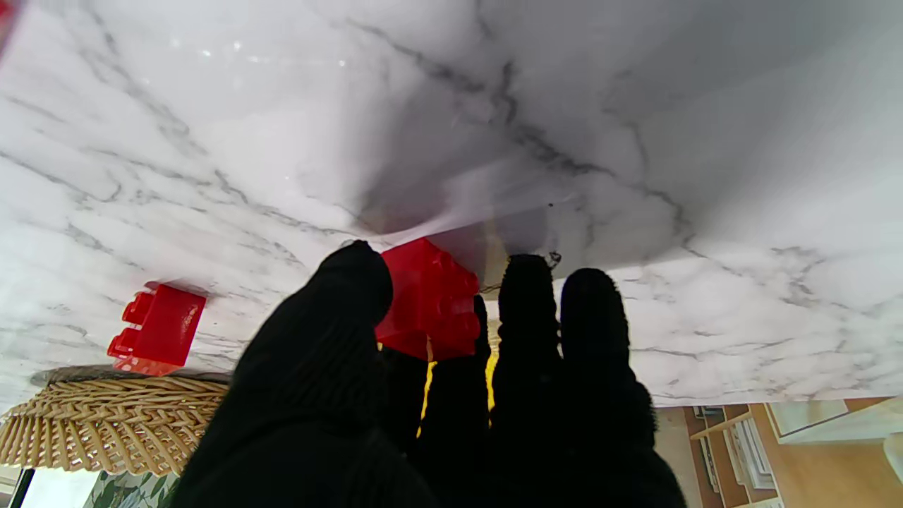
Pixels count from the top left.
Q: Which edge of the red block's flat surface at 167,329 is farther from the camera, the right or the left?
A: The right edge
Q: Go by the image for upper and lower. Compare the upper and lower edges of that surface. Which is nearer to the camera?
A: The lower edge
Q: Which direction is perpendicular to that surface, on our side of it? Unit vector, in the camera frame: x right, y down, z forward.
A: [0.75, -0.31, -0.59]
